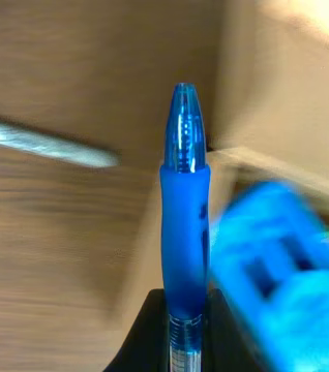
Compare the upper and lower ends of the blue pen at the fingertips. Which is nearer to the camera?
Upper.
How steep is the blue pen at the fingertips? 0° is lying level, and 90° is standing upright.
15 deg.
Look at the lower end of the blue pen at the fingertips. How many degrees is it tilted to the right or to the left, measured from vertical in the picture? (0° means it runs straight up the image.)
0 deg.
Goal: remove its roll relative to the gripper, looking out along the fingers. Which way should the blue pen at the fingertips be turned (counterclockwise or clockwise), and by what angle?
Turn it 1 deg CW.
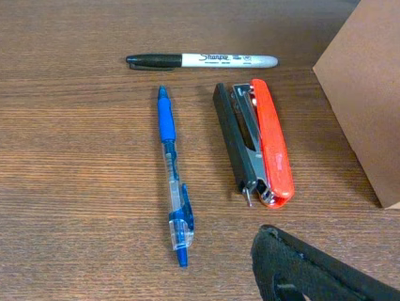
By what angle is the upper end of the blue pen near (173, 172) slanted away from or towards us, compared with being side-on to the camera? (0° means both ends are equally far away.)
26 deg away.
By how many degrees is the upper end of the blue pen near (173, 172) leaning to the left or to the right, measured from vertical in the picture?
9 deg left.
